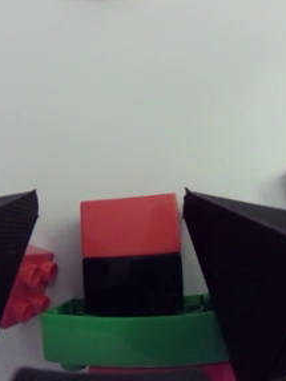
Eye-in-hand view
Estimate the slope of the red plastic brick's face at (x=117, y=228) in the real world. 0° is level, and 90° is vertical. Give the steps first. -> Normal (right, down, forward): x=-0.05, y=-0.14, z=-0.99
Up: x=-0.13, y=-0.15, z=-0.98
Result: 4°
